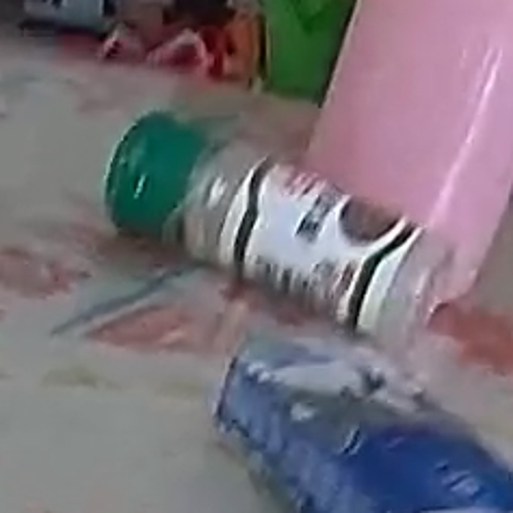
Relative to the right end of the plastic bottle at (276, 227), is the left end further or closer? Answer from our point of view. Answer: further
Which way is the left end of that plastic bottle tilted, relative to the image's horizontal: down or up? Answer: up
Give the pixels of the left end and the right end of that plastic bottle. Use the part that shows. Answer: (114, 156) and (434, 307)
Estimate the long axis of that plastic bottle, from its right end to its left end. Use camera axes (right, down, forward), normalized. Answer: [-0.88, -0.42, 0.24]
